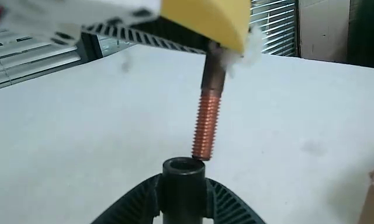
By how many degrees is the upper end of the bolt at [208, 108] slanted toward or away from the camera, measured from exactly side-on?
1° toward the camera.
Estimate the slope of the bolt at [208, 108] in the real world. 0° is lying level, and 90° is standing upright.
61°.
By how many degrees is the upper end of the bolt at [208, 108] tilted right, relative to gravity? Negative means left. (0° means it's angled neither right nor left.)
16
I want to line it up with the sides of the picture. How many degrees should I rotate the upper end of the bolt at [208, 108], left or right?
Turn it 9° left.
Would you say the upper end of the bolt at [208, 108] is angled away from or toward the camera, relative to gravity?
Away from the camera.
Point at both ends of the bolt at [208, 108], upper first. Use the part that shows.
[216, 53] and [200, 160]
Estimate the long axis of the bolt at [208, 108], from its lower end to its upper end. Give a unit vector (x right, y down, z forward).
(0.14, -0.99, -0.04)
